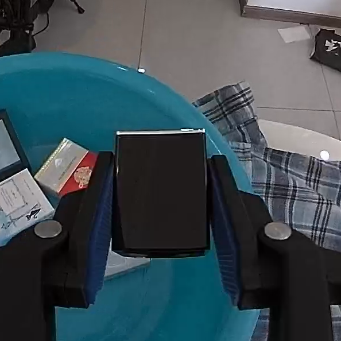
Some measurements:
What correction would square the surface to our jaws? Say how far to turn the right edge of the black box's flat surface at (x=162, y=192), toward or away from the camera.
Turn it 4 degrees away from the camera.
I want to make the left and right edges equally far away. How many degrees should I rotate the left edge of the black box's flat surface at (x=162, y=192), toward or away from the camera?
Turn it 3 degrees toward the camera.
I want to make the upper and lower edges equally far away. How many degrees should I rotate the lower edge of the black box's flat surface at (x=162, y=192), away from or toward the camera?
Turn it 9 degrees away from the camera.
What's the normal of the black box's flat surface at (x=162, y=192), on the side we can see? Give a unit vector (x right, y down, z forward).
x=-0.03, y=-0.22, z=-0.98
